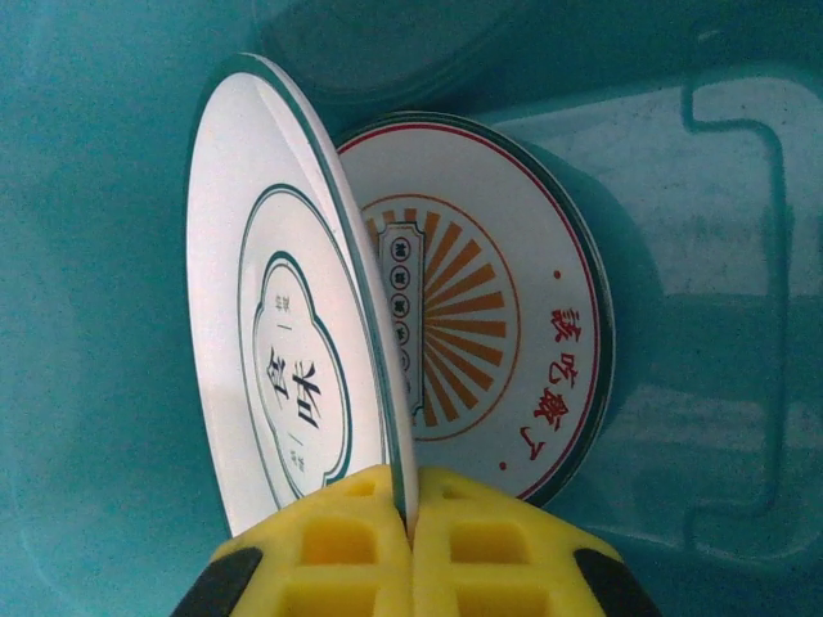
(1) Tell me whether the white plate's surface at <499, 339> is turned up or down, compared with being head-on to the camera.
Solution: Down
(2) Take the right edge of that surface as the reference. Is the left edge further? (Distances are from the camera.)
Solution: Yes
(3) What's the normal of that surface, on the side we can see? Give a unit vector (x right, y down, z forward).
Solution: [-0.57, 0.10, -0.82]
